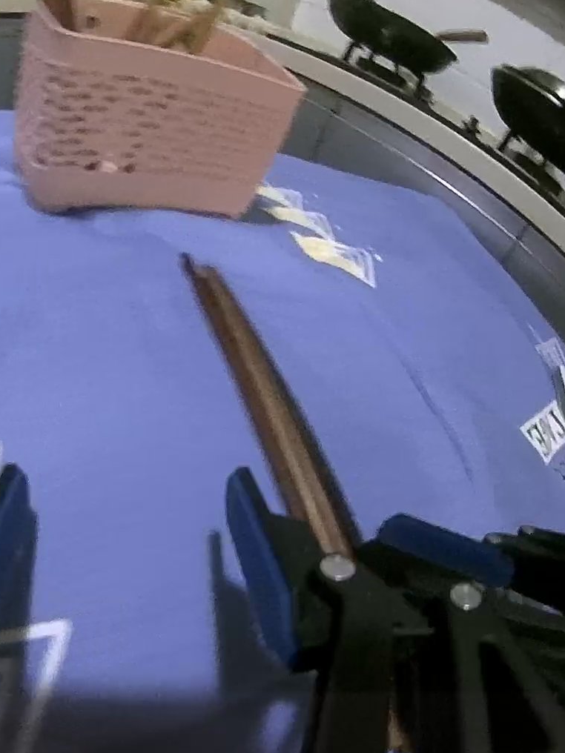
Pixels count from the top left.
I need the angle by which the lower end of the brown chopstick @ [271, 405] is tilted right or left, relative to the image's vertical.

right by 26 degrees

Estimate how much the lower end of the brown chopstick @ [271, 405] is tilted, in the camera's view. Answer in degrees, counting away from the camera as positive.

-28

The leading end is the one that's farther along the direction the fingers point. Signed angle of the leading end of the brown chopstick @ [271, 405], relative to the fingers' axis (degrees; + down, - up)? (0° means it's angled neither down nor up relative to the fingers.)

-39

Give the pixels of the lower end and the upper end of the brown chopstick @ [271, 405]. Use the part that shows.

[342, 562] and [189, 251]

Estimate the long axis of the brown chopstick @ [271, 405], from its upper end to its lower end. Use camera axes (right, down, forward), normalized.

x=0.43, y=0.79, z=-0.44

